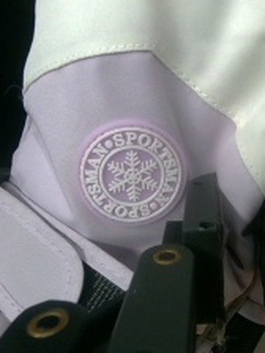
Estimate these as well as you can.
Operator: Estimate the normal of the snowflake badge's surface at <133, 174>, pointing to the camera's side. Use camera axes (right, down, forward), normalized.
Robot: (-0.11, 0.27, -0.96)
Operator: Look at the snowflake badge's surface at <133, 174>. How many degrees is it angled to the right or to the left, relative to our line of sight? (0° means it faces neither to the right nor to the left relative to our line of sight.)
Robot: To the left by 6 deg.
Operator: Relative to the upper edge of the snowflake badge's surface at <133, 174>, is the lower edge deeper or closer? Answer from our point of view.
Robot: Deeper.
